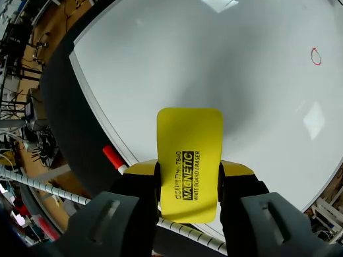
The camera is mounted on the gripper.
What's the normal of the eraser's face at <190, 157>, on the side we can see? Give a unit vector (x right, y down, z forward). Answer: x=-0.10, y=0.04, z=-0.99
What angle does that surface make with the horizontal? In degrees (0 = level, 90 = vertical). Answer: 7 degrees
